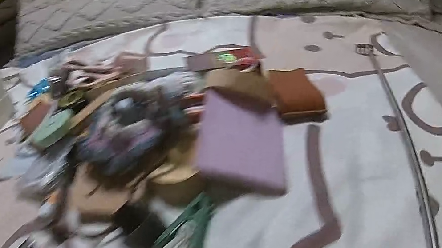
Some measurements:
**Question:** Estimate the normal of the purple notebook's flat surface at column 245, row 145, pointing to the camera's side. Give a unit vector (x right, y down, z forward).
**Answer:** [0.25, -0.73, -0.64]

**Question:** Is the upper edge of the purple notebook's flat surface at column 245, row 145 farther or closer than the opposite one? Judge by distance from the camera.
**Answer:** farther

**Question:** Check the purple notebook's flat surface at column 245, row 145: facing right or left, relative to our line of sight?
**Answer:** right

